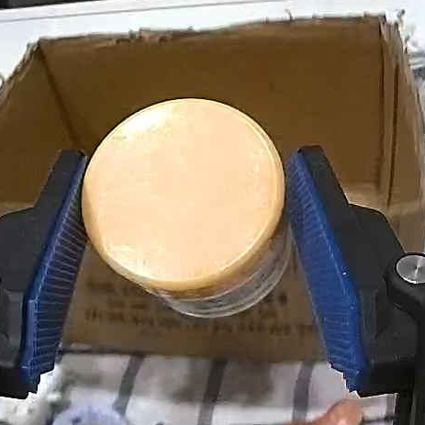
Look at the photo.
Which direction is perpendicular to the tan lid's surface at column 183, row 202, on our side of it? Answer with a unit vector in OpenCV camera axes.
x=-0.18, y=-0.26, z=-0.95
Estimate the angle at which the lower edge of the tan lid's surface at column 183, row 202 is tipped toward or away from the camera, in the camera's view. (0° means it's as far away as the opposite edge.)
Toward the camera by 17°.
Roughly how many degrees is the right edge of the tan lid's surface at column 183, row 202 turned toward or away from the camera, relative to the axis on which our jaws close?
Toward the camera by 13°.
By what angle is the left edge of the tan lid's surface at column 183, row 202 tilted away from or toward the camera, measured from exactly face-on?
Away from the camera by 14°.
